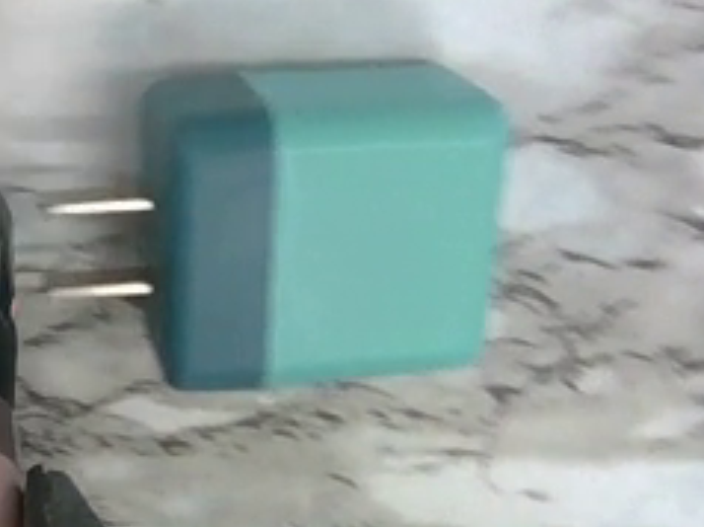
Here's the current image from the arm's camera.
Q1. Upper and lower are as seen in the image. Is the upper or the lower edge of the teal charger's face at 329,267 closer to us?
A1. The upper edge

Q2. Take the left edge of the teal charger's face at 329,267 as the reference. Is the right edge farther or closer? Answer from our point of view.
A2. Farther

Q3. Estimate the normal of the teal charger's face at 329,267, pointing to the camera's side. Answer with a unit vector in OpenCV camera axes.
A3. x=0.32, y=0.38, z=-0.87

